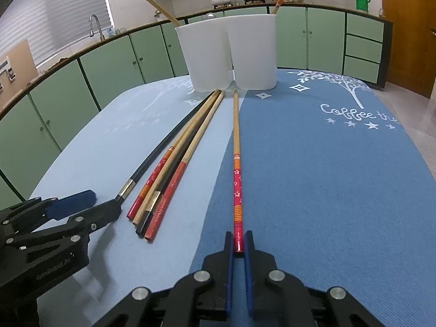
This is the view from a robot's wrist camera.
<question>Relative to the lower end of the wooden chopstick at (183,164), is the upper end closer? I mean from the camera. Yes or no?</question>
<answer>No.</answer>
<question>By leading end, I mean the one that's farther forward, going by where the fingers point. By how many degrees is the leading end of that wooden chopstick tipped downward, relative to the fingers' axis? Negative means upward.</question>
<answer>-37</answer>
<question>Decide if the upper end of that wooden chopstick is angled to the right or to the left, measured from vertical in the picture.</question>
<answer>Right.</answer>
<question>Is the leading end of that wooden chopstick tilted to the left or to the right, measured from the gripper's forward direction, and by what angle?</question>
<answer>Right by 13°.</answer>
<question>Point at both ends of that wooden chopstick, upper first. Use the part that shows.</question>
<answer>(224,92) and (148,240)</answer>
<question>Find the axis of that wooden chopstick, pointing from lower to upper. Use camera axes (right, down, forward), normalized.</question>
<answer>x=0.25, y=-0.69, z=0.68</answer>
